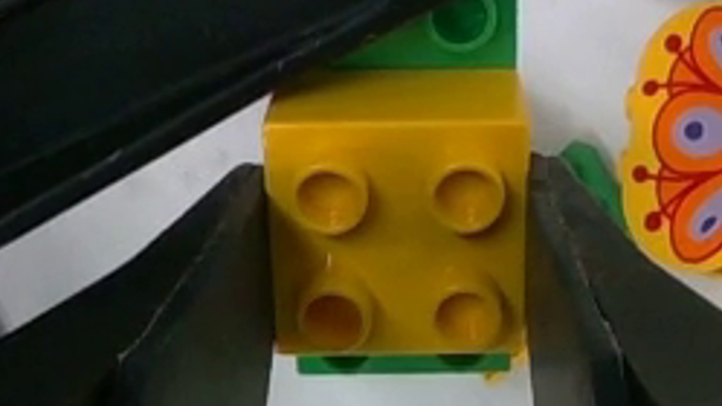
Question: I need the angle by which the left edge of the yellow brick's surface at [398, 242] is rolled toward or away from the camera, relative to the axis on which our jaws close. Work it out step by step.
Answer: Normal (right, down, forward): (-0.05, 0.32, -0.95)
Line between the fingertips: (1.00, -0.01, -0.08)
Result: toward the camera by 1 degree

